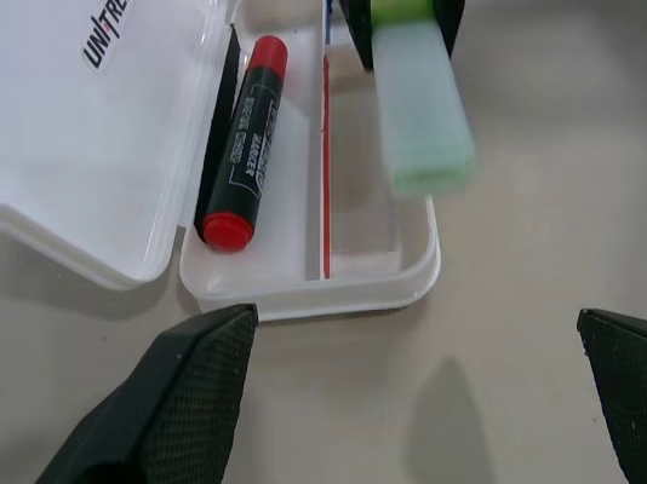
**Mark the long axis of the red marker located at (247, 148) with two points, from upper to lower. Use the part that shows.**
(273, 35) and (223, 251)

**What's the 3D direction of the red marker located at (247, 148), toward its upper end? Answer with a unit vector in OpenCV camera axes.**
[0.08, -0.79, 0.61]

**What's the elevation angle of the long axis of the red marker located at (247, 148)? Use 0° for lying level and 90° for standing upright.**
1°

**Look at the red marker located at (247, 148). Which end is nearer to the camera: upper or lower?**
lower

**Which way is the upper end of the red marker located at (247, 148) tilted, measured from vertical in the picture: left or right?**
right

